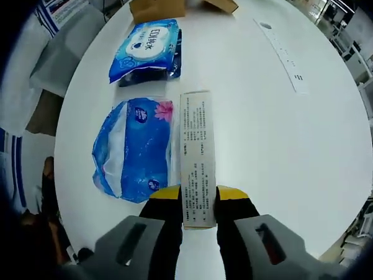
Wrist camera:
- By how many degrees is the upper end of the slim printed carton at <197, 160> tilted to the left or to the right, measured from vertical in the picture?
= to the left by 1 degree
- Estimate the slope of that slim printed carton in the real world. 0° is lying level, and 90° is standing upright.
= 0 degrees
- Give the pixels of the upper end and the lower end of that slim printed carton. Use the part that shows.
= <197, 91> and <198, 228>
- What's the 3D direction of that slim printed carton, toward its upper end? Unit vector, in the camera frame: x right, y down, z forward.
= x=0.01, y=-0.98, z=0.20
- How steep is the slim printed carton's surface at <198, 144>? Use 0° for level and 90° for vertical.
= 4 degrees
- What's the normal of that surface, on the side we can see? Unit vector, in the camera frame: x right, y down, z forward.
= x=-0.17, y=-0.18, z=-0.97
